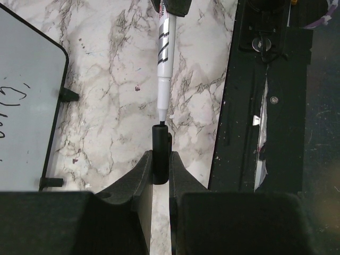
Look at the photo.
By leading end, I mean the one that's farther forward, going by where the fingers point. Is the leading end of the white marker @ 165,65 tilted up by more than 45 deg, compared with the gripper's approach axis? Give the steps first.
Ends: upper 169,0; lower 162,121
Axis, lower to upper (right, down, forward): (0.07, -0.95, -0.31)
Fingers: (0.00, -0.76, 0.65)
Result: yes
